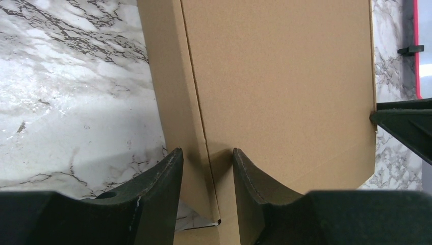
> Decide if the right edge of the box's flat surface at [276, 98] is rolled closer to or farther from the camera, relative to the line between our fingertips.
farther
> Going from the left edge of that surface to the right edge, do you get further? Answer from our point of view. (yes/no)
yes
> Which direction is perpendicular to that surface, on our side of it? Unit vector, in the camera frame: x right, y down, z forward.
(0.55, 0.03, -0.83)
